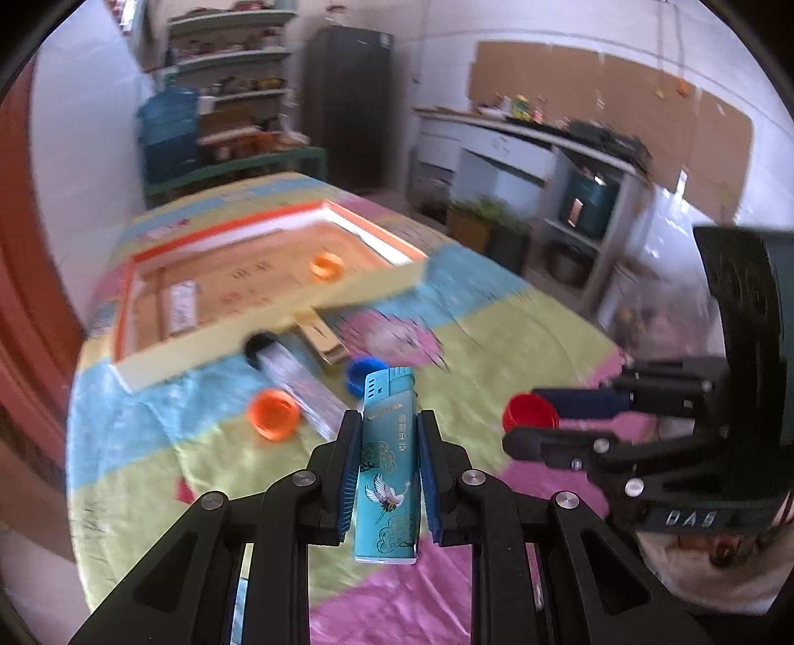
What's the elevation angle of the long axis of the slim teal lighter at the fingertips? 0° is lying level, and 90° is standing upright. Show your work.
Ends: upper <391, 367>; lower <387, 563>
Axis, lower to upper (right, down, forward): x=0.00, y=-0.77, z=0.64
Up: x=0.09, y=-0.78, z=-0.62
Result: 12°
